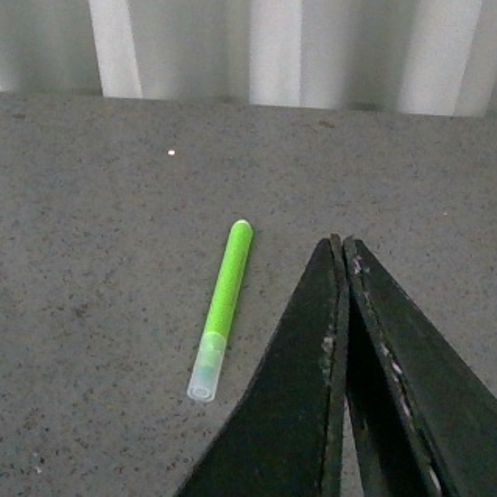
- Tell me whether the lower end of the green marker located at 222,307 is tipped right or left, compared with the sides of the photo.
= left
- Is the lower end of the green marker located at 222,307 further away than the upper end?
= no
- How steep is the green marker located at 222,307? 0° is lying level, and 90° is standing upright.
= 0°
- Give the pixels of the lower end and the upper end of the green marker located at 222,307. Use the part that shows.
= 199,401 and 244,220
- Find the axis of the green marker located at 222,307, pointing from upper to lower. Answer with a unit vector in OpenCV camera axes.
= [-0.16, 0.69, -0.70]
